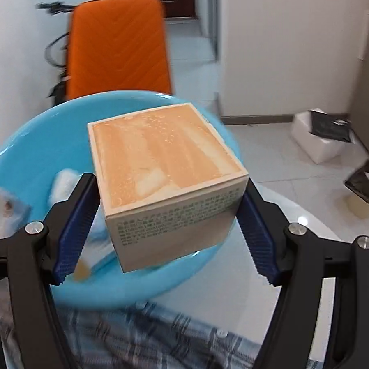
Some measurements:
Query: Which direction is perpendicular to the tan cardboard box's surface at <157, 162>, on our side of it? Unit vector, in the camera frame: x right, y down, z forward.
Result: x=0.04, y=-0.61, z=-0.79
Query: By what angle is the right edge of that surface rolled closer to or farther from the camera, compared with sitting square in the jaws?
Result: 1° closer to the camera.
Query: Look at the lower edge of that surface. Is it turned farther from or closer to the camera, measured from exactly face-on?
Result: Closer to the camera.
